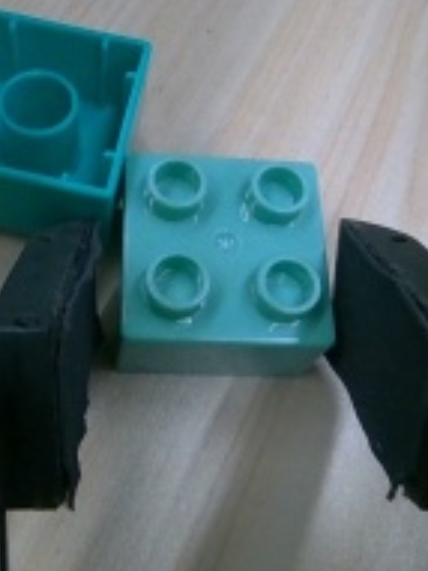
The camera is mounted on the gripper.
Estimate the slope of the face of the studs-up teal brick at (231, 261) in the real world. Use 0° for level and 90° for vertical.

3 deg.

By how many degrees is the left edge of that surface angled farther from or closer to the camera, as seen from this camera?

15 deg closer.

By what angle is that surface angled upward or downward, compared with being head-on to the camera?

23 deg up.

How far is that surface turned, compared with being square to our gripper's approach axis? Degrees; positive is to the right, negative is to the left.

11

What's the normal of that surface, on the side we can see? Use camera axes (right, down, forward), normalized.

x=0.22, y=-0.34, z=-0.91

